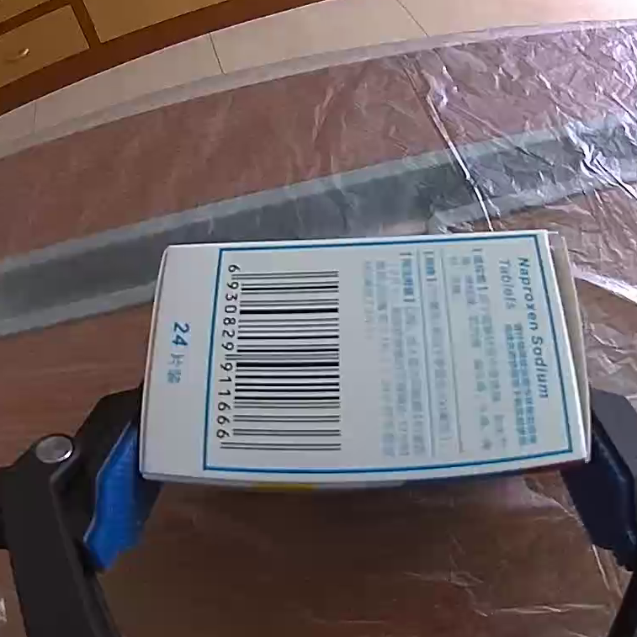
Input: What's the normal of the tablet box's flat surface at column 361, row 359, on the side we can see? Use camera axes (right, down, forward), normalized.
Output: [-0.09, -0.36, -0.93]
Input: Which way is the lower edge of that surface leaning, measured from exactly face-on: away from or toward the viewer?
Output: Toward.
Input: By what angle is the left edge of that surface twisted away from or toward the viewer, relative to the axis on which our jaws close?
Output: Away by 2°.
